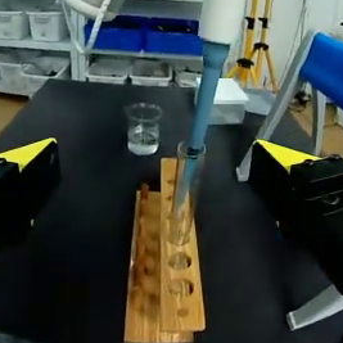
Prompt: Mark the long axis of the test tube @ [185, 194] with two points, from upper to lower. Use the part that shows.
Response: [193, 144] and [176, 244]

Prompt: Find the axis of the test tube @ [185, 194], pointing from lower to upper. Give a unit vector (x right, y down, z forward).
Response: (0.07, -0.74, -0.66)

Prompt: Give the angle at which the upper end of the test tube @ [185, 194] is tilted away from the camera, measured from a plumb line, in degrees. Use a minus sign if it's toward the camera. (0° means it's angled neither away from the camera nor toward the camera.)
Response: 0

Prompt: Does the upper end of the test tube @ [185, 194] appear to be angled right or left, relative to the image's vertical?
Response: right

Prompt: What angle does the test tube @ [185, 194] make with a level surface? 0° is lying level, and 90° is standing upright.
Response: 89°

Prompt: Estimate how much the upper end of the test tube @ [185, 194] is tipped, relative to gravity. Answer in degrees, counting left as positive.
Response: 0

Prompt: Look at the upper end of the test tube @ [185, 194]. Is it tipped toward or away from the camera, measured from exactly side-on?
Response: toward the camera

